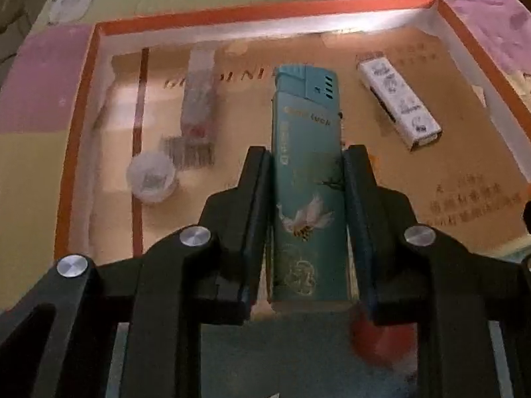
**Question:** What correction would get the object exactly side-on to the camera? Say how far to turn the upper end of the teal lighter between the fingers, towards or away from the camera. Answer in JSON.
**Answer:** {"turn": "towards", "degrees": 20}

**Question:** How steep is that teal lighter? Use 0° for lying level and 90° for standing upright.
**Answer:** 13 degrees.

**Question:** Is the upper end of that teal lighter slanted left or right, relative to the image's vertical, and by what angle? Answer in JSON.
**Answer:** {"direction": "left", "degrees": 2}

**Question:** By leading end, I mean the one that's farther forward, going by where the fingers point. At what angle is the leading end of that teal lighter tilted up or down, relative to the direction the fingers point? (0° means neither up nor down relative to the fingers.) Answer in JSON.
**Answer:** {"direction": "up", "degrees": 38}

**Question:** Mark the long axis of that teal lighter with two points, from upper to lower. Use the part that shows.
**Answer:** (303,64) and (313,301)

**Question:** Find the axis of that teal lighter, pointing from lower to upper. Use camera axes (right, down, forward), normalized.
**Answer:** x=0.01, y=-0.96, z=0.28

